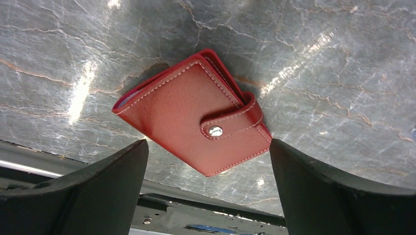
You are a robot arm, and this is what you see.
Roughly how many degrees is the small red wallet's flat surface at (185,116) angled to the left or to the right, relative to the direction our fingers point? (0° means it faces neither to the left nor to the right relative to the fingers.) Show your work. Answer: Normal (right, down, forward): [0.04, 0.70, -0.71]
Fingers: [0.01, -0.77, 0.64]
Result: right by 3 deg
